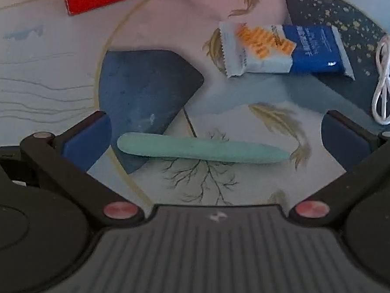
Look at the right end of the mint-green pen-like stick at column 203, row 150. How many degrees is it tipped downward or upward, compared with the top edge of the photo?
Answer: Down by 5 deg.
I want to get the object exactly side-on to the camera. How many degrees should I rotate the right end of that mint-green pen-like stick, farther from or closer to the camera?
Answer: Turn it closer to the camera by 2 deg.
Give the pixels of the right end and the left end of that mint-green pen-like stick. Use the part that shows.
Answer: column 290, row 155 and column 117, row 140
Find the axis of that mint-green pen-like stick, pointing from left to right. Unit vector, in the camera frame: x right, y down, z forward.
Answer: (1.00, 0.09, 0.01)
